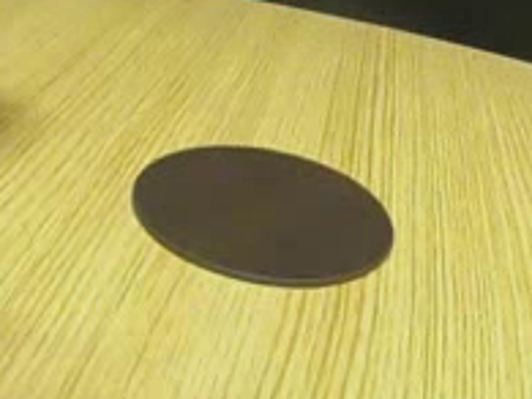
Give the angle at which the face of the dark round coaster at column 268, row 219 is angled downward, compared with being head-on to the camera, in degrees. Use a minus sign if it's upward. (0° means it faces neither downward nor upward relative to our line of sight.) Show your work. Normal (right, down, forward): [0.17, -0.84, -0.51]
Result: -57
